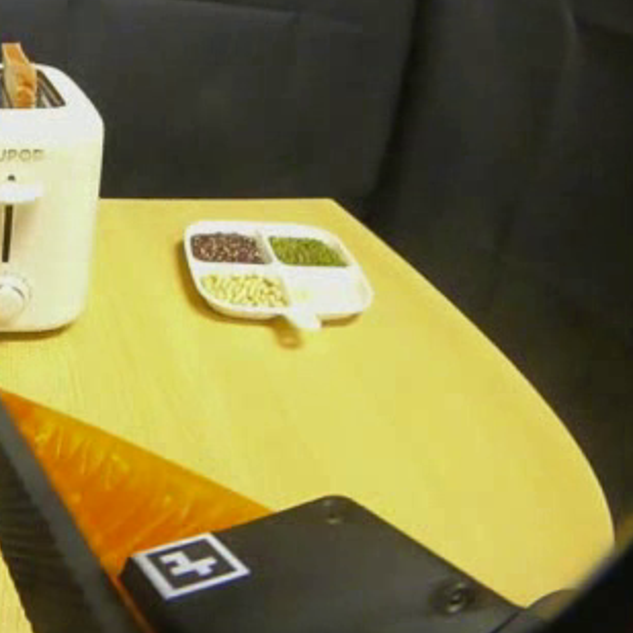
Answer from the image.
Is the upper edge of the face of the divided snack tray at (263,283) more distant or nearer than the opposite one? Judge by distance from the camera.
More distant

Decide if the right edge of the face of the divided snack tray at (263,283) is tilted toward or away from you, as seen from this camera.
Away from me

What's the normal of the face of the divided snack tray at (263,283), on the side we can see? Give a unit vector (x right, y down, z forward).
[0.26, -0.81, -0.52]

